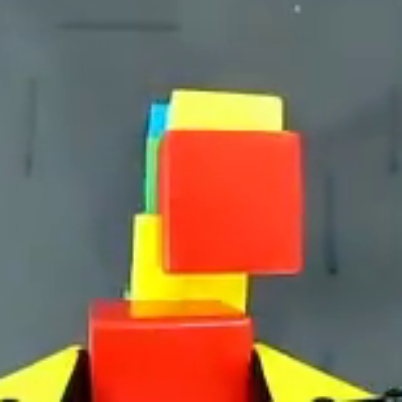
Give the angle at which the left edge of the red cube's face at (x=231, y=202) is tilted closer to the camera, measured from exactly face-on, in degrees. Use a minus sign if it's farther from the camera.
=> 10
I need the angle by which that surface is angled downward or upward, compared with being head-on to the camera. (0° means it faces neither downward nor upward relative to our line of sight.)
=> up by 2 degrees
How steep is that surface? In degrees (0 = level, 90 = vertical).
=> 1 degree
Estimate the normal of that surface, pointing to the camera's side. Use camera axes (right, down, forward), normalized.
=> [0.13, -0.04, -0.99]
